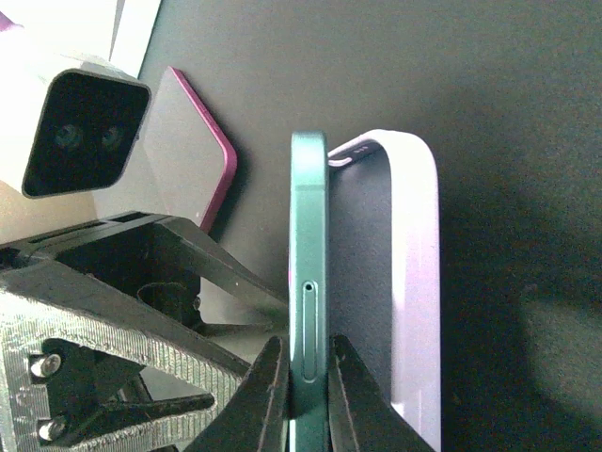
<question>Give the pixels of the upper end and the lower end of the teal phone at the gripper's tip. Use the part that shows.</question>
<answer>column 311, row 132 and column 306, row 451</answer>
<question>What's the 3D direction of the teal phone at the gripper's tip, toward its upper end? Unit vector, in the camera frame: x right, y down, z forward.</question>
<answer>[0.02, -1.00, 0.10]</answer>
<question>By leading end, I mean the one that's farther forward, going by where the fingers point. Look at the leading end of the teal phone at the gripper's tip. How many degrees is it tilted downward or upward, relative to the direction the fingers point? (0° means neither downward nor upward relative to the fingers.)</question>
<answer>59 degrees up</answer>
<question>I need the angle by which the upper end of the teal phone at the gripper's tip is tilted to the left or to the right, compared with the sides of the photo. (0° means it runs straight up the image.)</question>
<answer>1 degree right</answer>
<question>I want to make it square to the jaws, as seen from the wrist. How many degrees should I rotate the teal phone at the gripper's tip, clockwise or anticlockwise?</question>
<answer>turn it 2 degrees anticlockwise</answer>
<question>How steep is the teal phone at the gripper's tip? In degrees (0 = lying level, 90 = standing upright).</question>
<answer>1 degree</answer>
